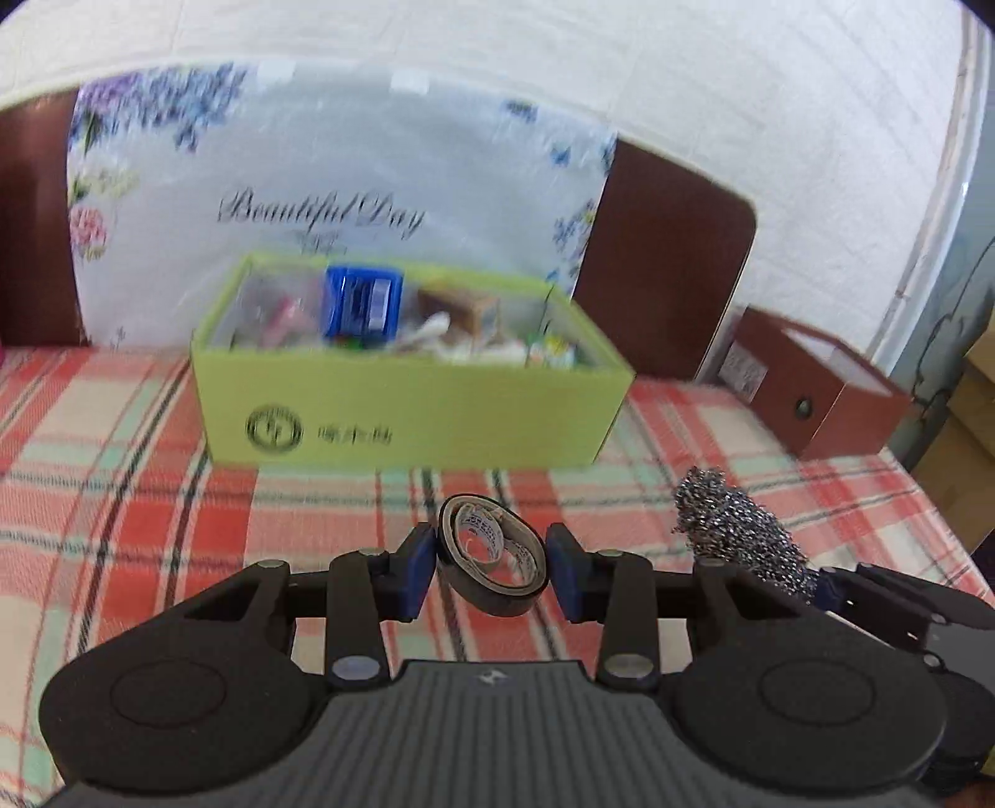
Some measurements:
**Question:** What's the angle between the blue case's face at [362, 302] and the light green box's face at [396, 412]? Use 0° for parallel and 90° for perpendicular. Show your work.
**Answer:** Normal (right, down, forward): [0.33, 0.27, -0.91]
Other normal: [0.24, 0.63, -0.74]
Result: 24 degrees

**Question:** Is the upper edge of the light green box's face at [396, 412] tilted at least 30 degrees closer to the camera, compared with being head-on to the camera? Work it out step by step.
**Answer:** Normal (right, down, forward): [0.24, 0.63, -0.74]
Result: yes

